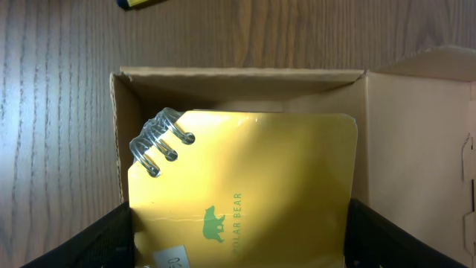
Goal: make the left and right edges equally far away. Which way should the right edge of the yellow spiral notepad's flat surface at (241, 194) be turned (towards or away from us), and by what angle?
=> turn it towards us by 5 degrees
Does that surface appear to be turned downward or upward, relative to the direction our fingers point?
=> upward
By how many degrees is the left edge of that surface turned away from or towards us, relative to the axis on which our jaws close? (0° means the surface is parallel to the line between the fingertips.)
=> towards us by 4 degrees
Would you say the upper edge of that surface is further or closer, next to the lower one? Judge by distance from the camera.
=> closer
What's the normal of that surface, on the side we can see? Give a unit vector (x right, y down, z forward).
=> (0.07, 0.10, -0.99)
